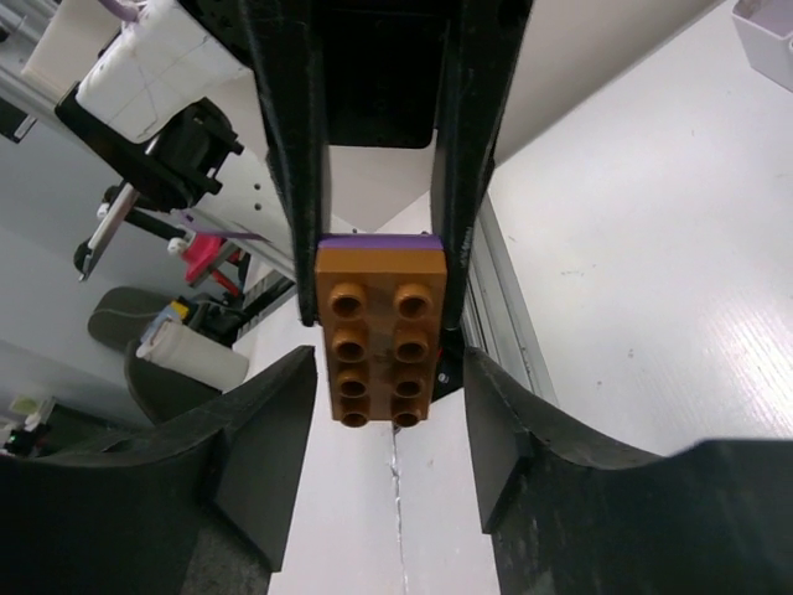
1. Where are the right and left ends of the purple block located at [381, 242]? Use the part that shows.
[441, 243] and [320, 241]
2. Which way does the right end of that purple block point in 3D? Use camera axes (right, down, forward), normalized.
[1.00, 0.01, -0.01]
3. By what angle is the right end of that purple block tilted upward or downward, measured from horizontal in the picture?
downward by 1 deg
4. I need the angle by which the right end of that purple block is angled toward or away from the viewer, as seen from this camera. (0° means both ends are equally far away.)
toward the viewer by 3 deg
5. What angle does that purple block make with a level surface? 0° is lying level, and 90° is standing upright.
42 deg
